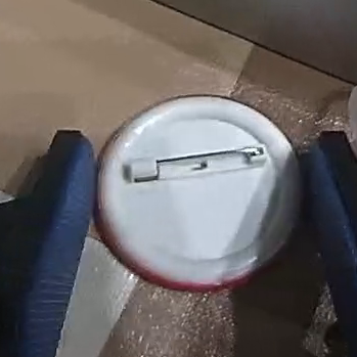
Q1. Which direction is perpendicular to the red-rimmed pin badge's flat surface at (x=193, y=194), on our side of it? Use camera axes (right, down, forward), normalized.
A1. (-0.03, -0.31, -0.95)

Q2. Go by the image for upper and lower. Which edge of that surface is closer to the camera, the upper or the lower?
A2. Lower.

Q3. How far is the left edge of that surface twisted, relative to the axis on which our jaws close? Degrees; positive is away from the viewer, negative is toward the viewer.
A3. 0

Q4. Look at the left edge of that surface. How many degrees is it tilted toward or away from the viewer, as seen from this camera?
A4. 0°.

